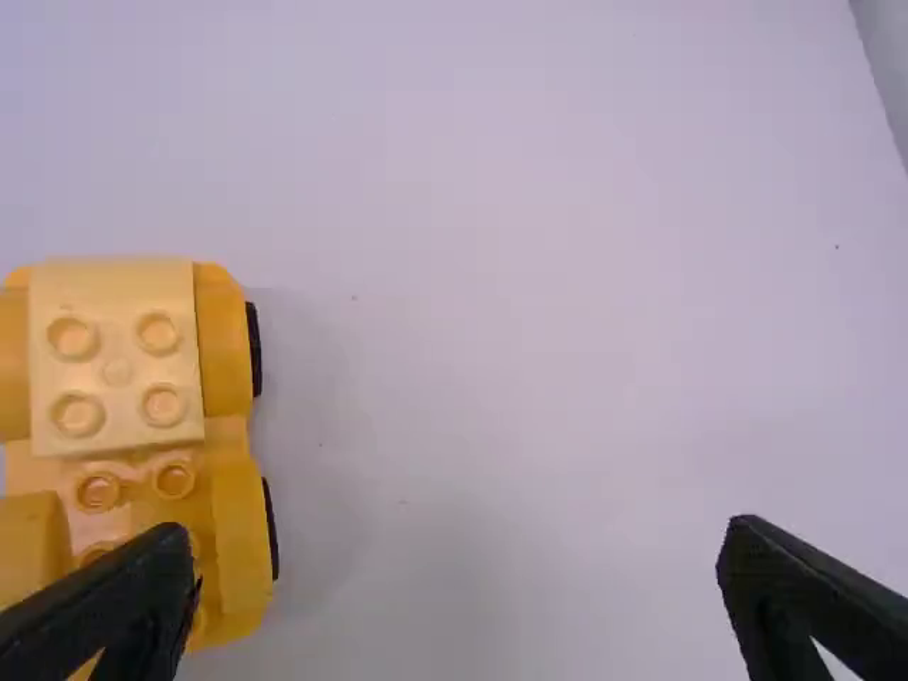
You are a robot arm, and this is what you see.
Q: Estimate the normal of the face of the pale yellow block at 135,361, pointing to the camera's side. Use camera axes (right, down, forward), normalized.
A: x=0.40, y=-0.24, z=-0.88
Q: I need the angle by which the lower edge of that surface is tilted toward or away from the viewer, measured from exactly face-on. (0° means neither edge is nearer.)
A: Toward by 12°
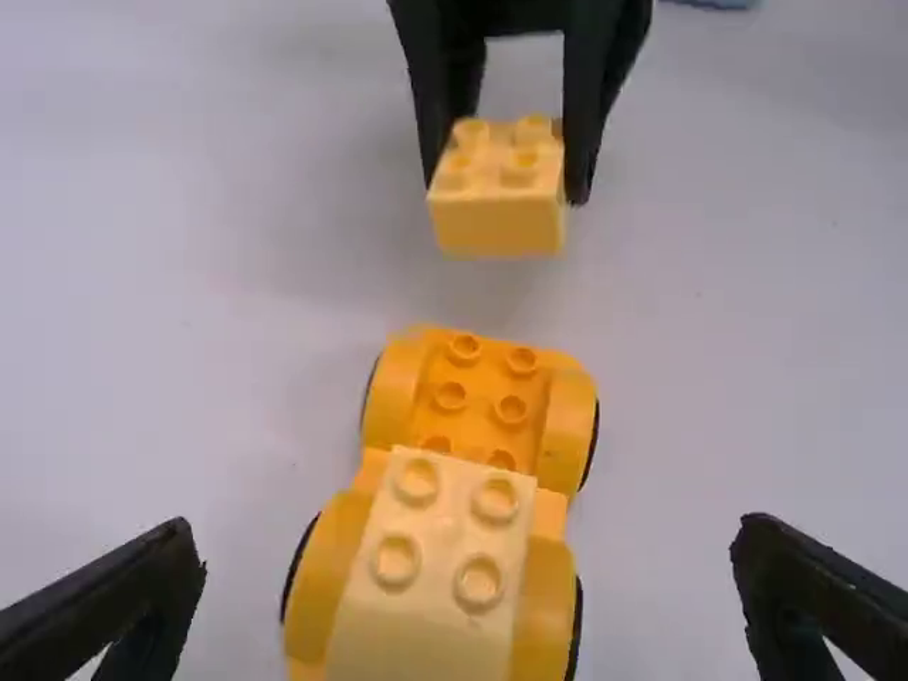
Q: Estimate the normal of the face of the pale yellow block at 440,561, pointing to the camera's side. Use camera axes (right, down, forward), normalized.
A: x=0.01, y=-0.60, z=-0.80
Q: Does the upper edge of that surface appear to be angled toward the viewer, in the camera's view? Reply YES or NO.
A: NO
